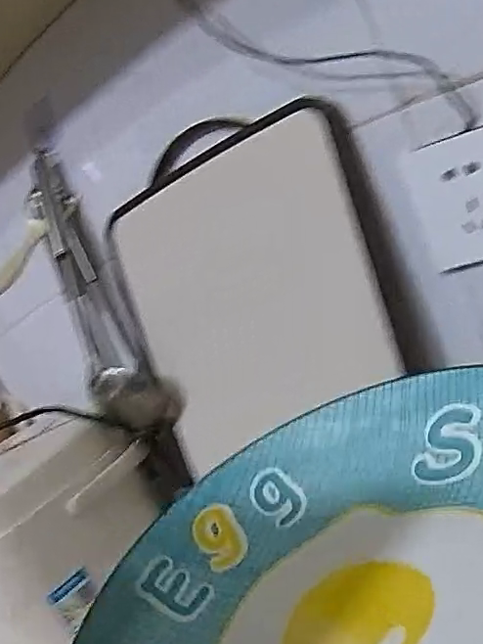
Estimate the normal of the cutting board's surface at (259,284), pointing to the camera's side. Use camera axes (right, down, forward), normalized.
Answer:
x=-0.65, y=0.23, z=-0.72
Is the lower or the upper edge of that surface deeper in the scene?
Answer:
The lower edge.
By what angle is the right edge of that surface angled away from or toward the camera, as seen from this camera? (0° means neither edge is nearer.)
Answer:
40 deg toward the camera.
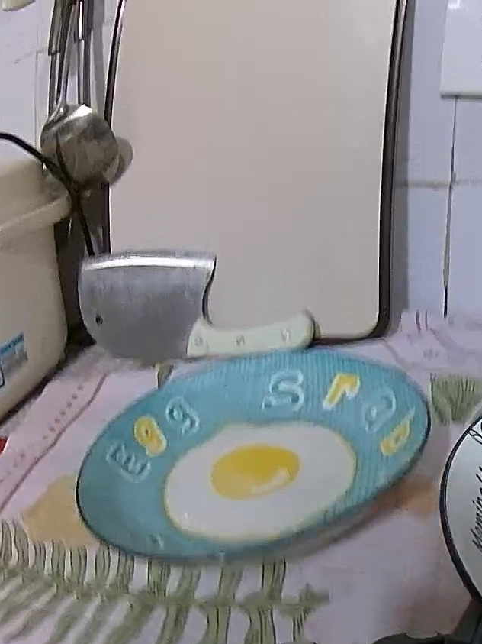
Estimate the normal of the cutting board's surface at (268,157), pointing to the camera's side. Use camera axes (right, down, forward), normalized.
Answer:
x=-0.40, y=0.22, z=-0.89
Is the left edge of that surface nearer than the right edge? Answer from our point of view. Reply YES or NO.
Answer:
NO
